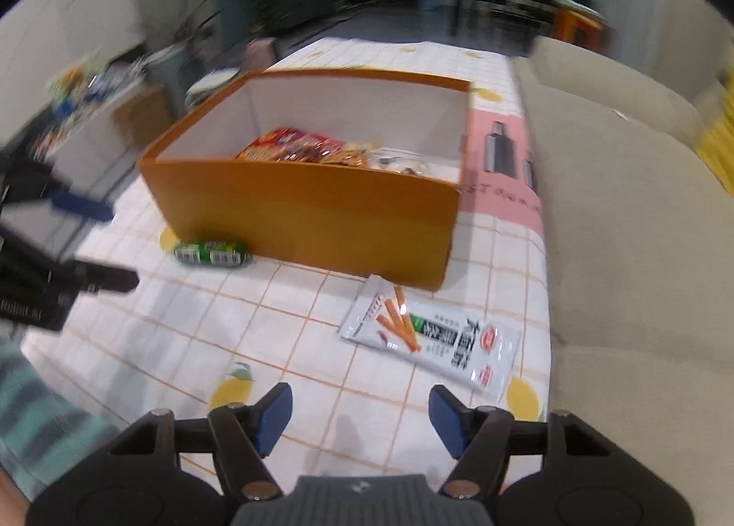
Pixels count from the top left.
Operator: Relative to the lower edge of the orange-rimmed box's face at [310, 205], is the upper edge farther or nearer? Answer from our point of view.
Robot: nearer
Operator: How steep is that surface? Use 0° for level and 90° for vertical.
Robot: 90 degrees
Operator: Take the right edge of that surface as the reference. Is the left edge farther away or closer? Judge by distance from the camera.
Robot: farther away
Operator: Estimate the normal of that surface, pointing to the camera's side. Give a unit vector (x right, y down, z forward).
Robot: (-0.28, 0.74, -0.61)
